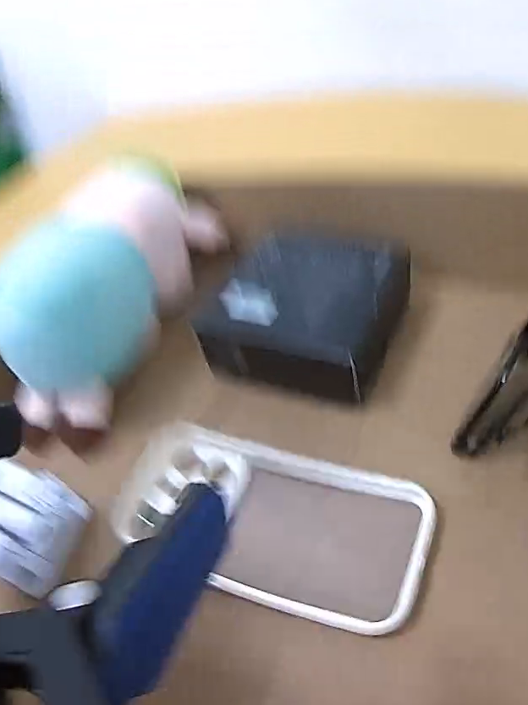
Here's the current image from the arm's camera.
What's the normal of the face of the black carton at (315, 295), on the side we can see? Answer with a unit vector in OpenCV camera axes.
x=-0.20, y=-0.68, z=-0.70
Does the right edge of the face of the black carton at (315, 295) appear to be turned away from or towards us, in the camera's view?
towards
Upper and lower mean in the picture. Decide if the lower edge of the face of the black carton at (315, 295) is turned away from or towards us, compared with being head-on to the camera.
towards
